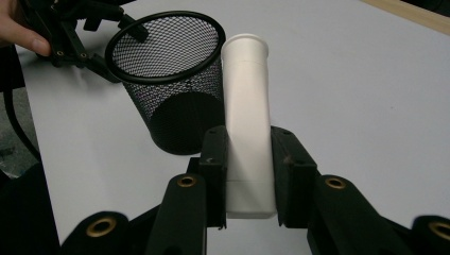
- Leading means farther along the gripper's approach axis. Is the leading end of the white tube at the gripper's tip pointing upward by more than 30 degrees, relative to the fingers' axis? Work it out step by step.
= Ends: upper (x=245, y=34); lower (x=250, y=218)
Axis, lower to upper (right, down, forward): [0.01, -0.91, 0.41]
Fingers: [-0.01, -0.31, 0.95]
Result: yes
